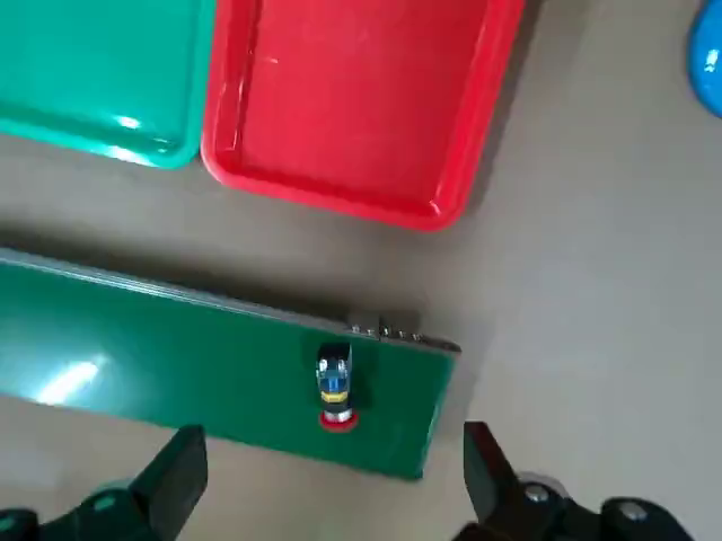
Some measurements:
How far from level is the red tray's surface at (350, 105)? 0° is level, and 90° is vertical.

0°

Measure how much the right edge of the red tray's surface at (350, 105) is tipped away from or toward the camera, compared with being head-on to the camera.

toward the camera by 4°

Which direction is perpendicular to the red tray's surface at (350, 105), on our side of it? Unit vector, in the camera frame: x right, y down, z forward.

(-0.05, 0.26, -0.96)

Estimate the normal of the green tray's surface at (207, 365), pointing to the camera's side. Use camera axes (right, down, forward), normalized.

(-0.05, 0.27, -0.96)

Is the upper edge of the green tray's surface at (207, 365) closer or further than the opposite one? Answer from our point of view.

closer

